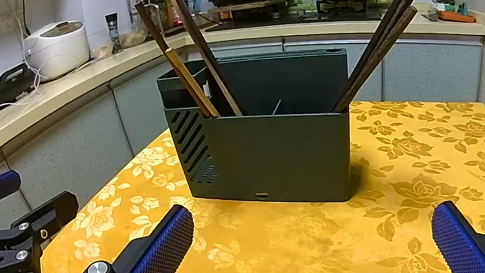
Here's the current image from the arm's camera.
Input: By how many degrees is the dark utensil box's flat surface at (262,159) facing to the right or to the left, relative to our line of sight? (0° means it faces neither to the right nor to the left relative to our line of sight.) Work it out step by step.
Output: Normal (right, down, forward): x=-0.30, y=0.49, z=-0.82
Result: 17 deg to the left
